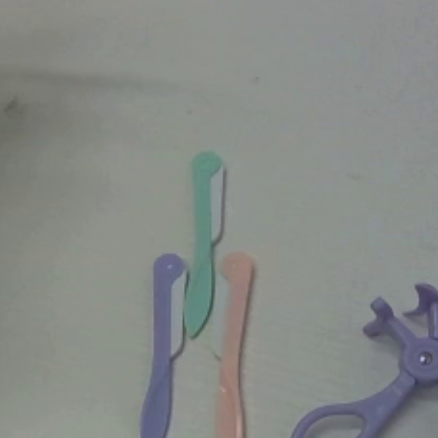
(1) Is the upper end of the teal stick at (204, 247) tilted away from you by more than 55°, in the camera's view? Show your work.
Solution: Ends: upper (212, 152); lower (195, 337)
Axis, lower to upper (right, down, forward): x=0.05, y=-0.81, z=0.59
Result: No.
